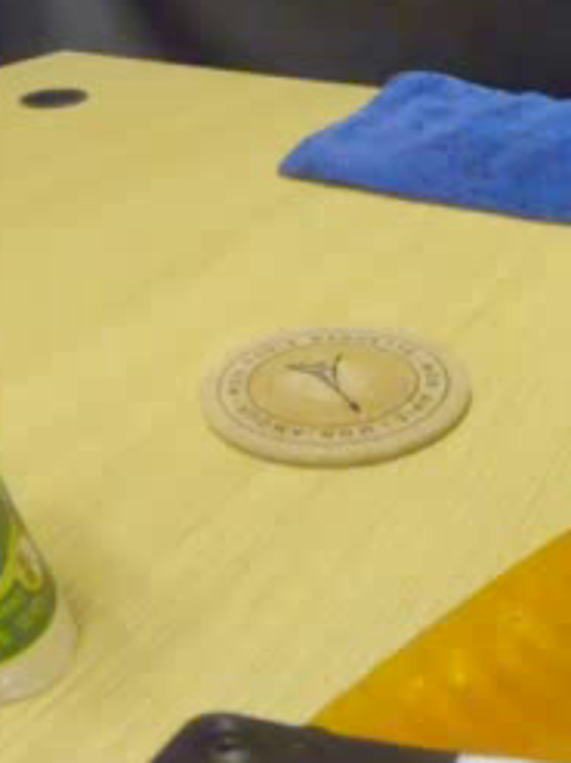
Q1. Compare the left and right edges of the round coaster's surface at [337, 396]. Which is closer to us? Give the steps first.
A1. Normal (right, down, forward): (-0.12, -0.83, -0.54)
Result: the right edge

